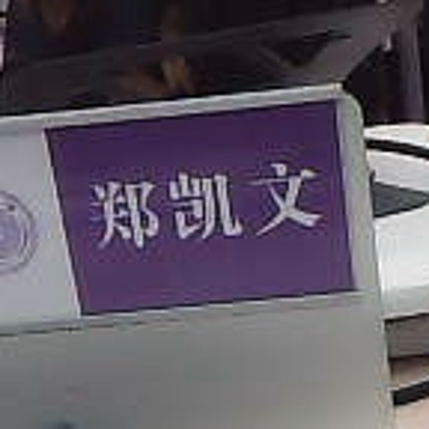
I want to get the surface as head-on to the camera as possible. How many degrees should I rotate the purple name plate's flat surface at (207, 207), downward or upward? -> Turn it 15° up.
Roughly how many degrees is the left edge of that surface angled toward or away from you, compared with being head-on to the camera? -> 6° away.
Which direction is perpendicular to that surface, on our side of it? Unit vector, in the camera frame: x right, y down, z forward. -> [-0.09, 0.27, -0.96]
